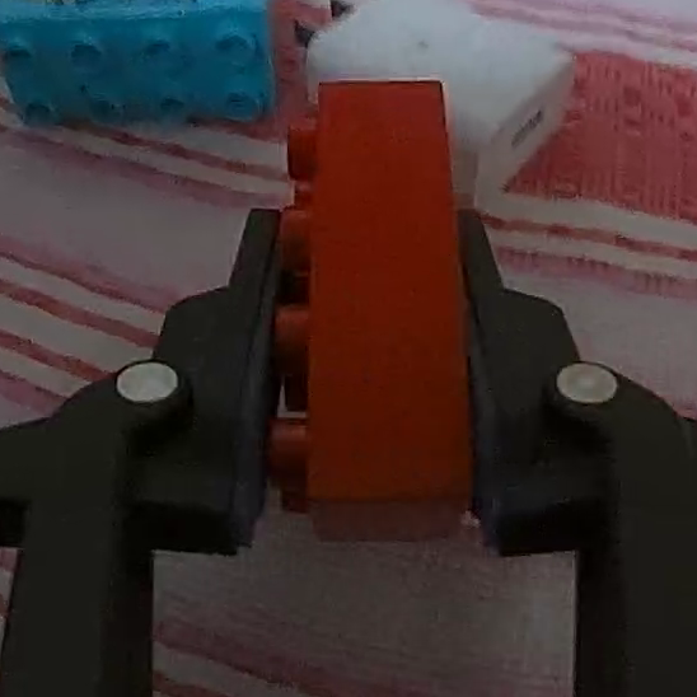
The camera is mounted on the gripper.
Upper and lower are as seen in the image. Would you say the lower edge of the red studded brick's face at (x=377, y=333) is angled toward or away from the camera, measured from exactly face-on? toward the camera
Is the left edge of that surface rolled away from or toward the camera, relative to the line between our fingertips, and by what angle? 1 deg away from the camera
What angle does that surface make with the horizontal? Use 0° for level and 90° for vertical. 2 deg
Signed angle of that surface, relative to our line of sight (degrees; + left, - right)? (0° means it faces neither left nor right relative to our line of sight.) 0
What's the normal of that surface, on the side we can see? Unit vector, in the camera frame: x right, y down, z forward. [-0.03, -0.45, -0.89]
